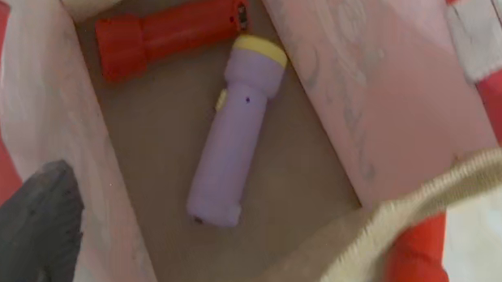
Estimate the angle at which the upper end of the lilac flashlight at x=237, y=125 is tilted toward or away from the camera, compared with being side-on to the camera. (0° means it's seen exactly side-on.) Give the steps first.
Ends: upper x=263, y=38; lower x=207, y=223
Axis, lower to upper (right, down, forward): (0.30, -0.94, 0.14)
Result: away by 9 deg
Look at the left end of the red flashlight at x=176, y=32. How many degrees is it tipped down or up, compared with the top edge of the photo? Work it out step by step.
Ends: left x=98, y=59; right x=247, y=6
Result: down by 19 deg
